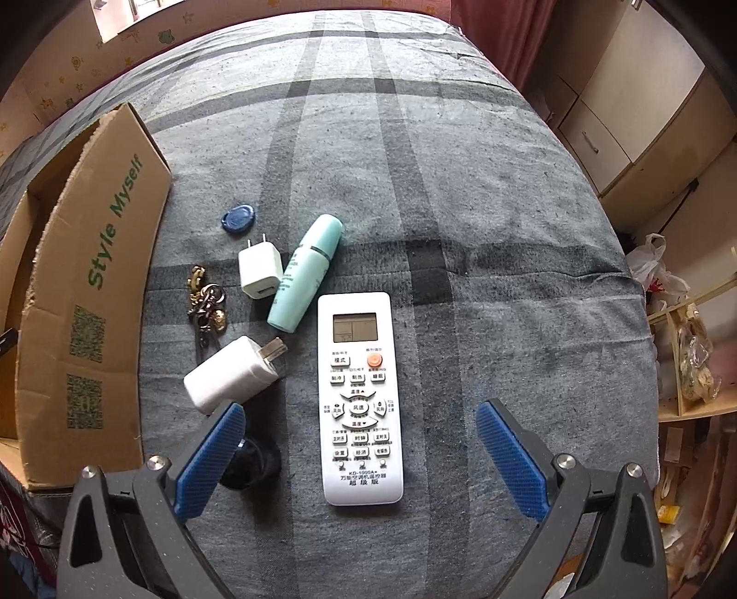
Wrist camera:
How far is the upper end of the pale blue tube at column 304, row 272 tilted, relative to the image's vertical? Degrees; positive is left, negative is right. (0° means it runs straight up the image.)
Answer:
-24
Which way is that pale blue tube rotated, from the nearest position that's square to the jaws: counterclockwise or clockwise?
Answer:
clockwise
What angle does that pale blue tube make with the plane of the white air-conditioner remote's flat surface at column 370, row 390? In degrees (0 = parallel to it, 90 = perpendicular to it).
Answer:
5°
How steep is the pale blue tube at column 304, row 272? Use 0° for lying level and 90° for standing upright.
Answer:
2°
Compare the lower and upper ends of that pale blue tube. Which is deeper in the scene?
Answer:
upper
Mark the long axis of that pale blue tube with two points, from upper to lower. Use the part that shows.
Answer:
column 331, row 215 and column 280, row 329
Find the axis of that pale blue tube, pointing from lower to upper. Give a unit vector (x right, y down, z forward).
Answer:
x=0.31, y=-0.89, z=0.33
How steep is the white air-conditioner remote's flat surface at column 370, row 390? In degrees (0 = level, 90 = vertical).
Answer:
3°
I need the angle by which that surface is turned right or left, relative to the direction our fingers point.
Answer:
0°
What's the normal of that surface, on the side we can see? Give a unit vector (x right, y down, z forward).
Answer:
x=0.02, y=-0.42, z=-0.91
